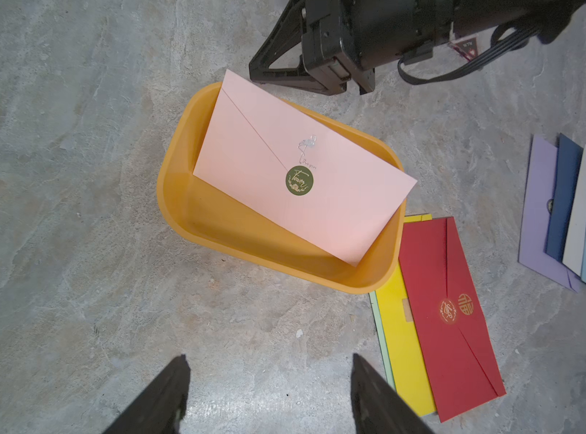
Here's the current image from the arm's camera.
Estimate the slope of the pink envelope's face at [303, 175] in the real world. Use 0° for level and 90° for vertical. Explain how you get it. Normal (right, down, forward): (-0.07, 0.35, -0.93)
Up: (0.27, -0.23, -0.94)
Result: 39 deg.
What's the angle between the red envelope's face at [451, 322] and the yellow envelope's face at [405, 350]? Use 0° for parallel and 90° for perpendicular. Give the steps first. Normal (right, down, forward): (0.29, -0.23, -0.93)
Other normal: (0.29, -0.23, -0.93)
Result: 0 deg.
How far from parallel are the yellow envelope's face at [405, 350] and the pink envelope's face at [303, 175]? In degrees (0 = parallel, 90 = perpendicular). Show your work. Normal (right, down, forward): (0.29, -0.23, -0.93)
Other normal: (-0.07, 0.35, -0.93)
Result: 40 deg.
